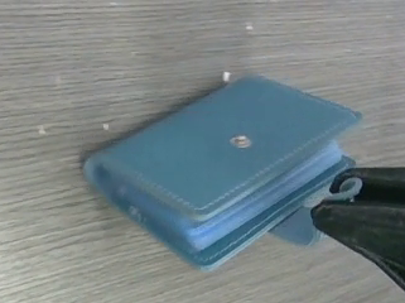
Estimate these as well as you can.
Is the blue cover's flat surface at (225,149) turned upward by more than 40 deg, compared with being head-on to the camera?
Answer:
yes
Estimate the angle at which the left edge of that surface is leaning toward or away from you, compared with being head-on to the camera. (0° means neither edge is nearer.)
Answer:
0 deg
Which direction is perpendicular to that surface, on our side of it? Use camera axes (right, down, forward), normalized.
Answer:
(-0.02, -0.84, -0.54)
